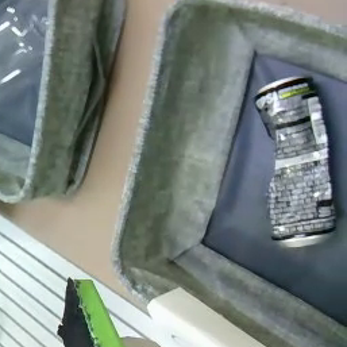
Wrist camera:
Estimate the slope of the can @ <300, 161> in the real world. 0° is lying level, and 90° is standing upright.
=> 4 deg.
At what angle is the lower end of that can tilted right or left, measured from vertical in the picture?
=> 5 deg right.
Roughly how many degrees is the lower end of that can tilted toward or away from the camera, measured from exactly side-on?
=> 3 deg away from the camera.
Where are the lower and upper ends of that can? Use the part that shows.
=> <303, 245> and <289, 77>
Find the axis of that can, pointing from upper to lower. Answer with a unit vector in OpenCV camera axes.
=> (0.10, 0.99, 0.05)
